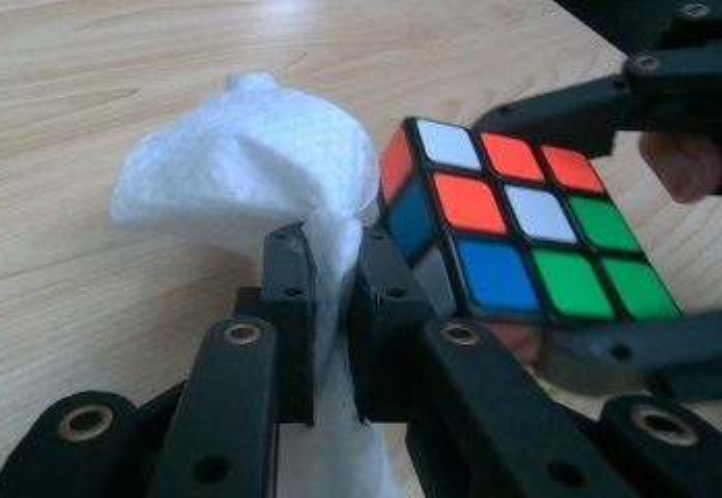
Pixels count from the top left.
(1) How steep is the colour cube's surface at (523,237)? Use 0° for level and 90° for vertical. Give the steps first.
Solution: Normal (right, down, forward): (0.38, -0.56, -0.73)
Up: (0.38, -0.54, -0.75)
Result: 1 degree
